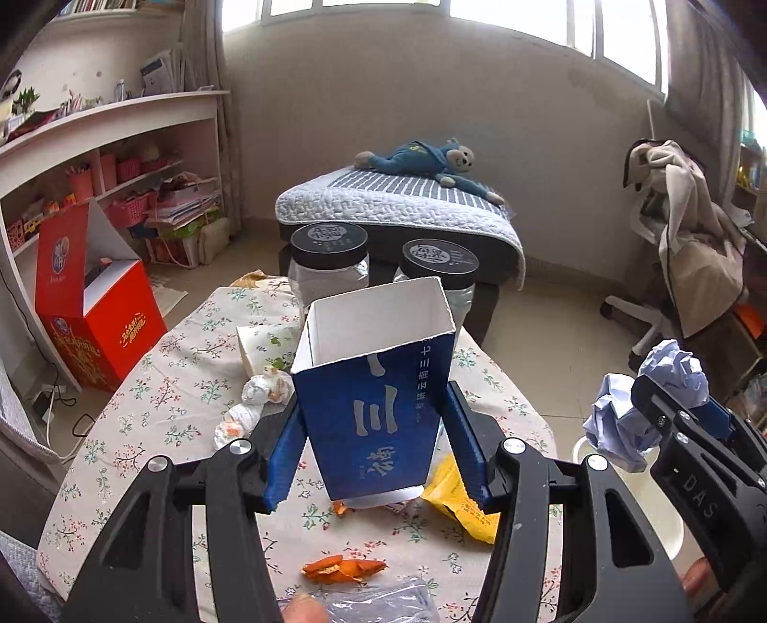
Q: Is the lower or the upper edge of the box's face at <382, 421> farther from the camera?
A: Lower.
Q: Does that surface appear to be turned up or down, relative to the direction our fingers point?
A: Down.
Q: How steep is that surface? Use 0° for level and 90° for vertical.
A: 78°.
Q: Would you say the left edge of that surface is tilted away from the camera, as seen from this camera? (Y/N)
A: N
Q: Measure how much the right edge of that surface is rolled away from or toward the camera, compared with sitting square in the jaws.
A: Away by 10°.
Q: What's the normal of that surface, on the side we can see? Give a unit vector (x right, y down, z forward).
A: x=0.21, y=0.42, z=-0.88
